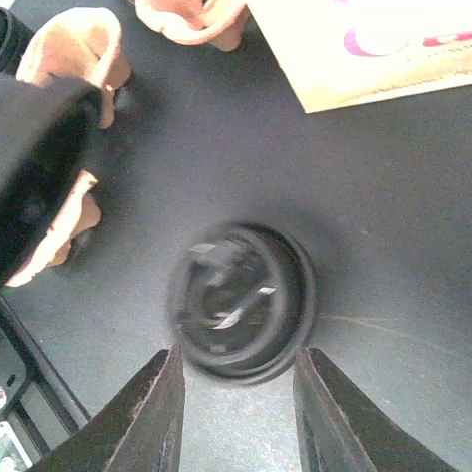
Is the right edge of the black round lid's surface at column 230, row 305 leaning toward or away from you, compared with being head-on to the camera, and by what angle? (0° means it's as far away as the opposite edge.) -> Toward by 21 deg
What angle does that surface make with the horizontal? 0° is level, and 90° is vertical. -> 3 deg
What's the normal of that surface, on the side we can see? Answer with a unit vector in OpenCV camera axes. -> [-0.35, -0.19, -0.92]
